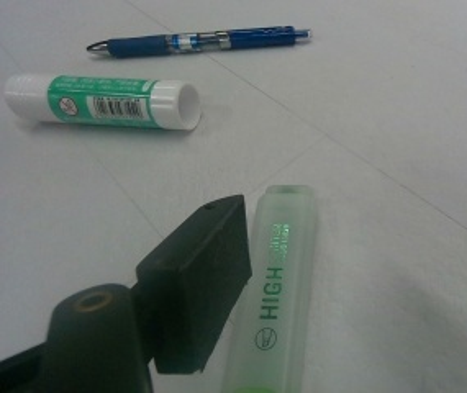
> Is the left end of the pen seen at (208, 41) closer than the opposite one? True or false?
False
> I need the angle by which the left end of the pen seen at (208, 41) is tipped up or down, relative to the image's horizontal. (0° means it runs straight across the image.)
4° down
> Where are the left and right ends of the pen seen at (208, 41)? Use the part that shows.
(87, 50) and (310, 33)
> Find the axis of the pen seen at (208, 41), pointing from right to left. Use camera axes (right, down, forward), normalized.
(-0.95, 0.08, 0.29)
